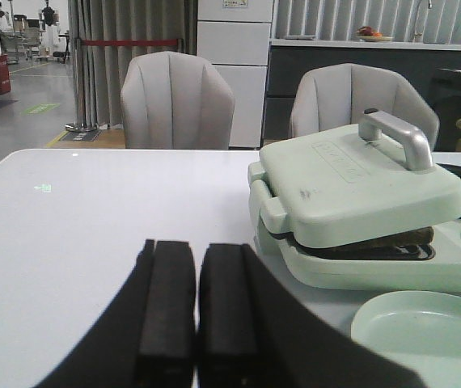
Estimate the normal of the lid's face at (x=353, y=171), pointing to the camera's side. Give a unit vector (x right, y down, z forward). (-0.22, -0.88, -0.42)
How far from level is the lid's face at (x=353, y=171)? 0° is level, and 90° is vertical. 16°
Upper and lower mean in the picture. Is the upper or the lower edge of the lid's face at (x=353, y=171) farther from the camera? upper
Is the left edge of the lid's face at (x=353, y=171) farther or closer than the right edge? farther
